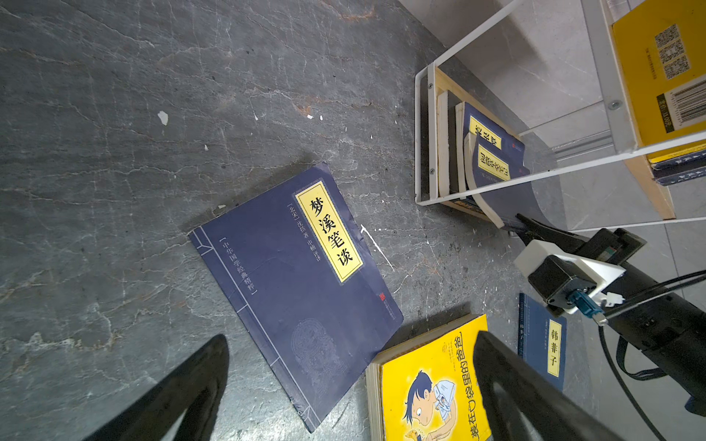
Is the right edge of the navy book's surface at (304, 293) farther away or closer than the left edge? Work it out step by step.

Normal (right, down, forward): (0.54, -0.12, -0.84)
Result: Farther away.

